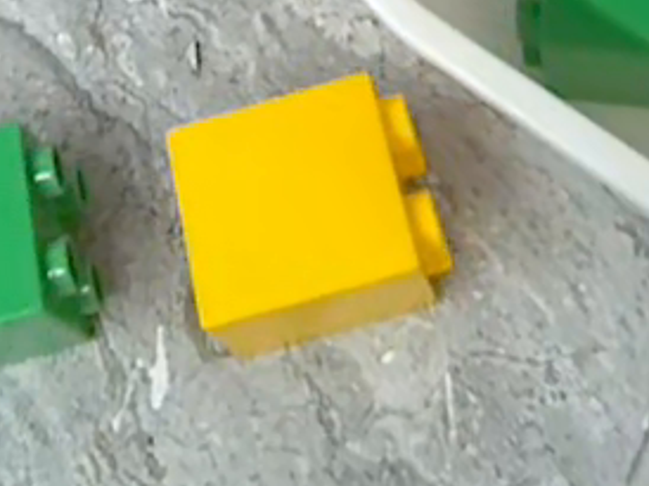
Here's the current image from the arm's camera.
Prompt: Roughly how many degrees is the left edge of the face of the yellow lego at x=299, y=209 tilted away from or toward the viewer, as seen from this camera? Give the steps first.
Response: Normal (right, down, forward): [-0.17, -0.18, -0.97]
Result: away by 10 deg

